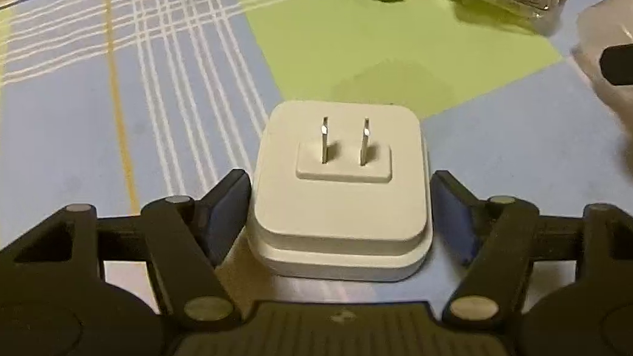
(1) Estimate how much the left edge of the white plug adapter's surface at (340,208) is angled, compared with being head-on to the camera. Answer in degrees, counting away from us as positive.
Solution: 0
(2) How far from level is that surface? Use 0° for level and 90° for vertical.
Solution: 3 deg
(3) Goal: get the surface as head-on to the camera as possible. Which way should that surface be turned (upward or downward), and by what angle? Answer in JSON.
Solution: {"turn": "down", "degrees": 24}
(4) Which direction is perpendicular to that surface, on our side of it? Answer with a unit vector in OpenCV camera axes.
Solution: x=-0.04, y=-0.46, z=-0.89
